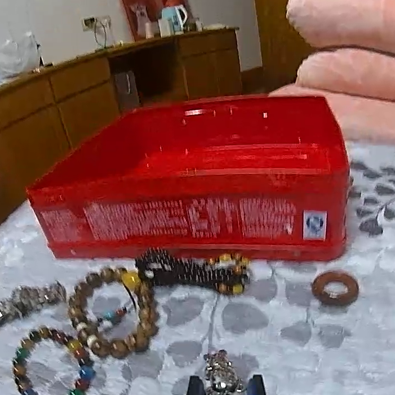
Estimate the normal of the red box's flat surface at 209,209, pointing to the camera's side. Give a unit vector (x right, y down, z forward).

[-0.24, 0.47, -0.85]

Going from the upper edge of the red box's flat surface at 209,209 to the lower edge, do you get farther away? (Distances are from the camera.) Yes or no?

Yes.

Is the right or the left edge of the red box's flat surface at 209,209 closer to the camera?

Right.

